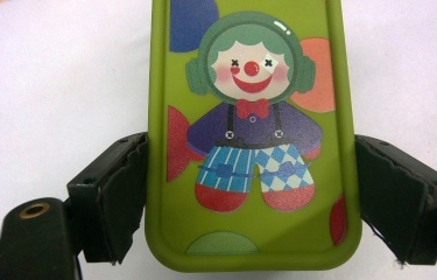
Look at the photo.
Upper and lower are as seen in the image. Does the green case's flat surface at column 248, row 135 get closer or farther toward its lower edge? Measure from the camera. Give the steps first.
Normal (right, down, forward): (-0.01, -0.15, -0.99)
Result: Closer

